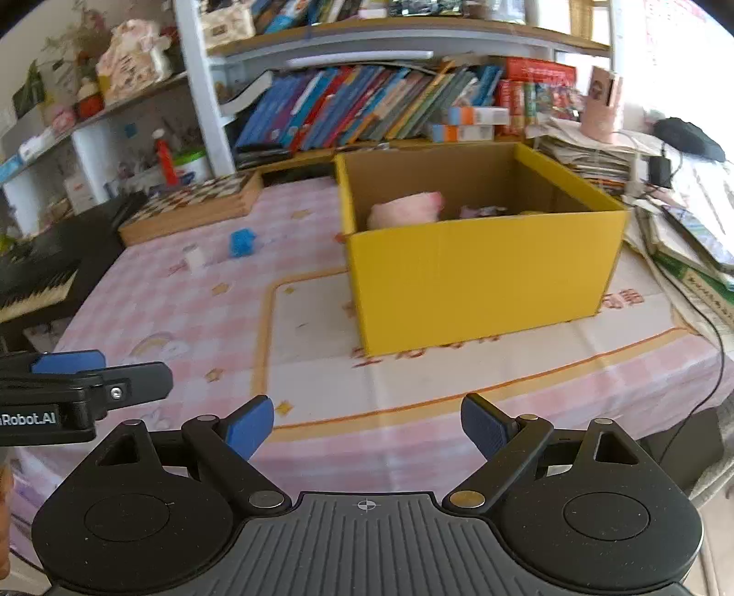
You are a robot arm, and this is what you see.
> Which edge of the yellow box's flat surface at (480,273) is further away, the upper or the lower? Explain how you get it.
Normal (right, down, forward): [0.11, 0.63, -0.77]
Result: The lower edge
